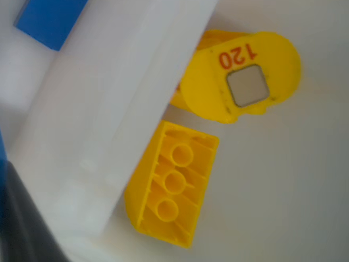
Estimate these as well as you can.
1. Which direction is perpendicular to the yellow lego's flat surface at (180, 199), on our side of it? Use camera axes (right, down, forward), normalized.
[0.50, 0.25, -0.83]
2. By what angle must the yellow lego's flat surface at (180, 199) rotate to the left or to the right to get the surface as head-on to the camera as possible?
Turn it 31 degrees left.
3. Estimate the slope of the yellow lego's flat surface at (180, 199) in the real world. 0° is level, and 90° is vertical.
4 degrees.
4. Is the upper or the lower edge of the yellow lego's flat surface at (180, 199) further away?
Lower.
